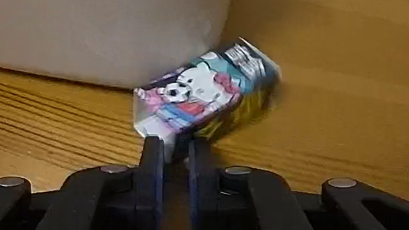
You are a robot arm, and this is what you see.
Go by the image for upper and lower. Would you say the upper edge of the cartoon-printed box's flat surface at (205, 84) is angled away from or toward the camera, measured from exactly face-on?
Away.
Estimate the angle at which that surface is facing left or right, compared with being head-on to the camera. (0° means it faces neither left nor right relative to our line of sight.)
8 degrees right.
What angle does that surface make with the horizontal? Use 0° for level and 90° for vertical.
3 degrees.
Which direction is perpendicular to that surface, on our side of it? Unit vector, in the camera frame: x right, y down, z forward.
(0.11, -0.58, -0.81)
